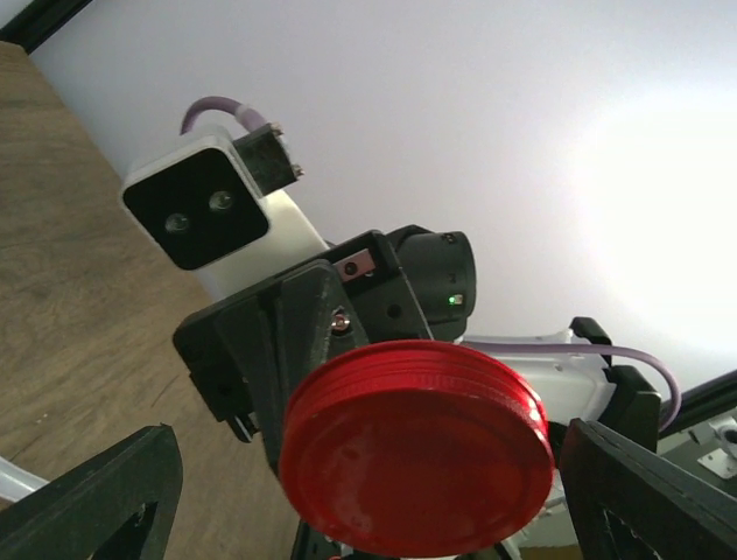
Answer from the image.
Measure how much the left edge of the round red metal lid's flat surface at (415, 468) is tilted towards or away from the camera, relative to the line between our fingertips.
Away by 4 degrees
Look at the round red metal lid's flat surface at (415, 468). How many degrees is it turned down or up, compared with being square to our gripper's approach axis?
Down by 5 degrees
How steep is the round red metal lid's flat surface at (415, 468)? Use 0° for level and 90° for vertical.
82 degrees
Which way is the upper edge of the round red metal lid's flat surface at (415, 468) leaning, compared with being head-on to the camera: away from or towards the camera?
Towards
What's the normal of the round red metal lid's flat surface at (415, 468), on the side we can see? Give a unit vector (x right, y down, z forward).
x=-0.07, y=0.49, z=-0.87
